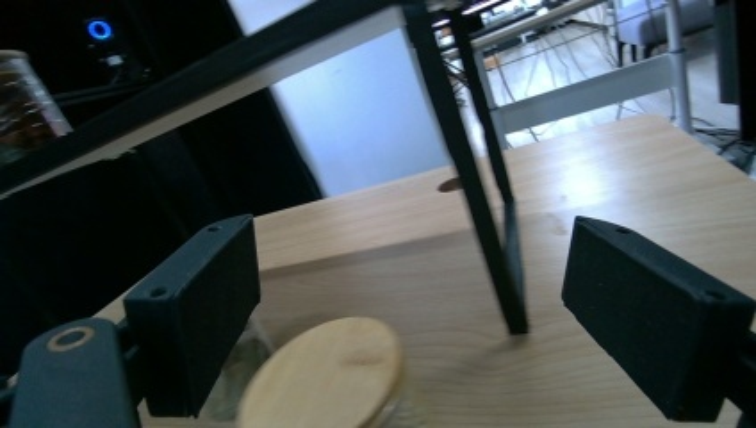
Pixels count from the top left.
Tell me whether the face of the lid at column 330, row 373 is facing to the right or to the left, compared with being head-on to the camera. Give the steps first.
Normal (right, down, forward): [-0.36, -0.86, -0.35]
Result: To the left
